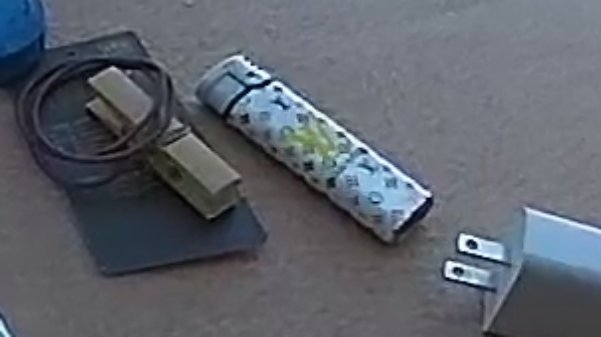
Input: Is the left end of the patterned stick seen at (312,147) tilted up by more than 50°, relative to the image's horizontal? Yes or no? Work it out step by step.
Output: Ends: left (205,68); right (417,227)
Result: No
